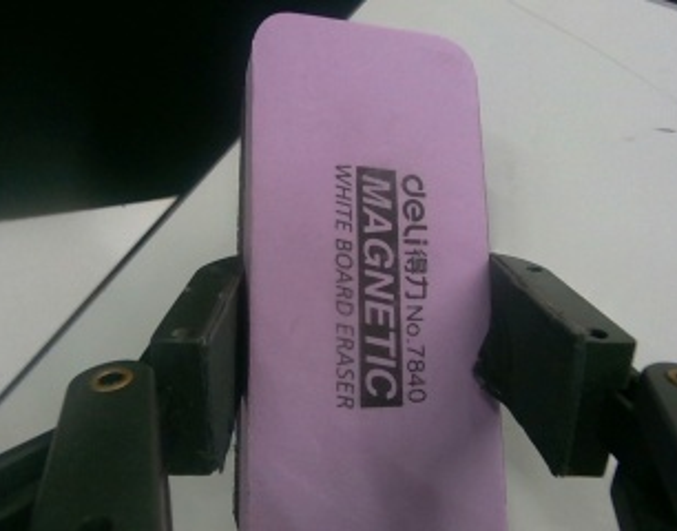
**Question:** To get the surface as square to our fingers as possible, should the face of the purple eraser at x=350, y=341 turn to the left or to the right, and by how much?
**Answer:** Turn it 12 degrees to the left

